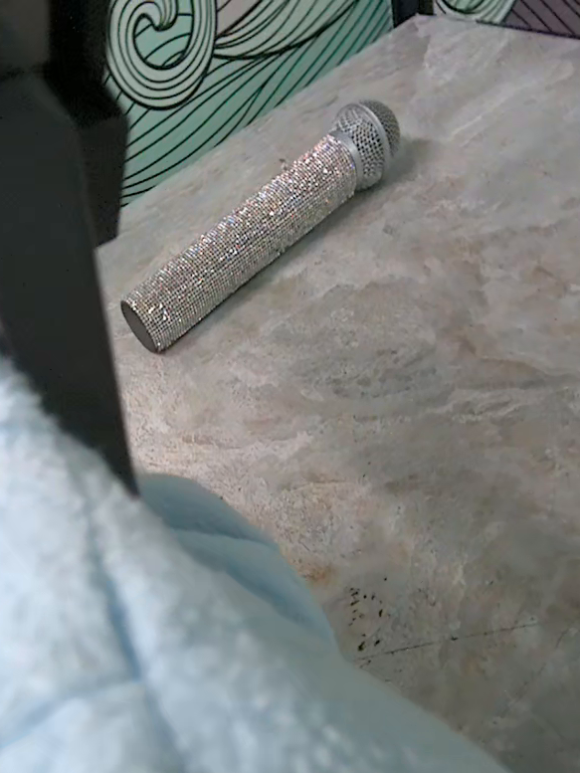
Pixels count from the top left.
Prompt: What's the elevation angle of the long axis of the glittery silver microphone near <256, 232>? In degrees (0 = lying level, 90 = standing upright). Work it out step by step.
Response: Ends: right <397, 120>; left <133, 331>
Axis, left to right (right, down, forward): [0.75, -0.57, 0.34]
Up: [-0.23, -0.76, -0.62]
Result: 3 degrees

